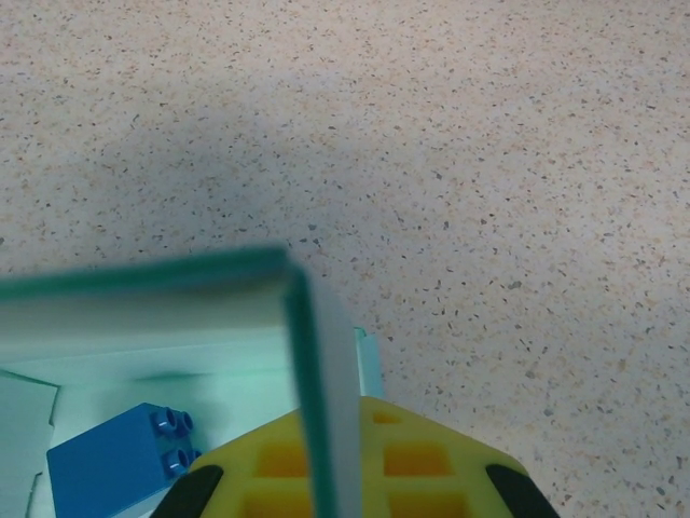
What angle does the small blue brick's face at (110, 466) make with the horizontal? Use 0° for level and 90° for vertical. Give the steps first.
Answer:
Normal (right, down, forward): [0.02, -0.42, -0.91]
Up: [-0.02, -0.43, -0.90]
Result: 2°
